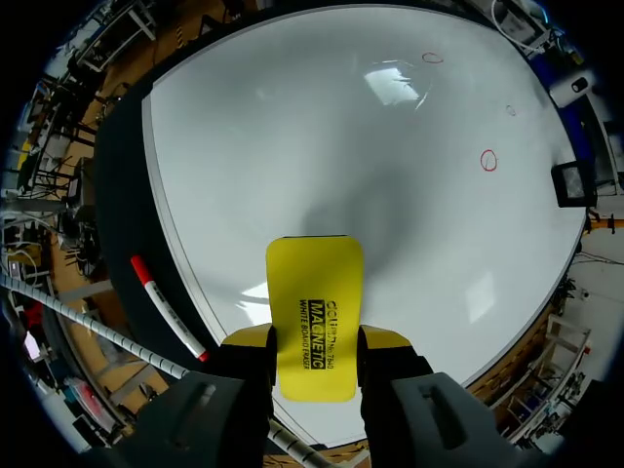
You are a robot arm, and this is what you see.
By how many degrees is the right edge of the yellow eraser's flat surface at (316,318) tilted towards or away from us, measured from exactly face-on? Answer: towards us by 4 degrees
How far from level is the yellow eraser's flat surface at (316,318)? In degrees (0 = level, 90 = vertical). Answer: 3 degrees
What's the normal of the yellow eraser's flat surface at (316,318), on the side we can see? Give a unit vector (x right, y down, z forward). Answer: [-0.08, 0.03, -1.00]
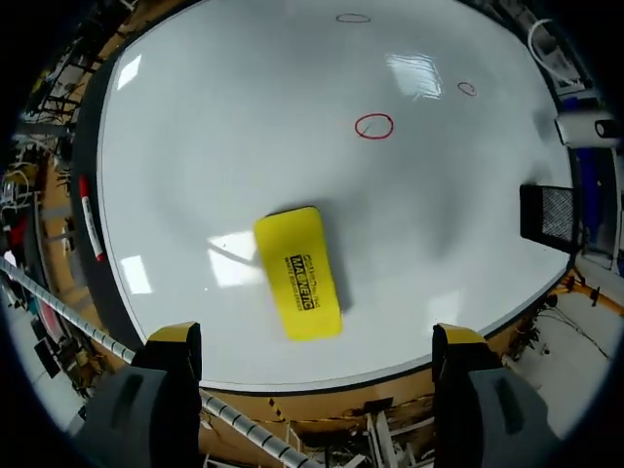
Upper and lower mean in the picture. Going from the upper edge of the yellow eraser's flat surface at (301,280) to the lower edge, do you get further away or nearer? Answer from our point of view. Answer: further away
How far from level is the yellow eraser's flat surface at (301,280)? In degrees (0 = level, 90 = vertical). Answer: 2 degrees
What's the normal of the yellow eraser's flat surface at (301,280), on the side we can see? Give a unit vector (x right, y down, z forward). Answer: [-0.04, 0.15, -0.99]
